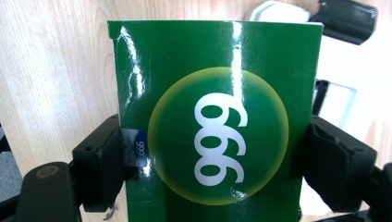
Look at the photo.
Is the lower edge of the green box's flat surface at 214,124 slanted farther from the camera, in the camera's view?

Yes.

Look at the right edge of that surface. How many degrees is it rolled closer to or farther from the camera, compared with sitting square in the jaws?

1° farther.

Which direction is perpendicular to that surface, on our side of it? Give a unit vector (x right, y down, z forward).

[0.03, 0.23, -0.97]

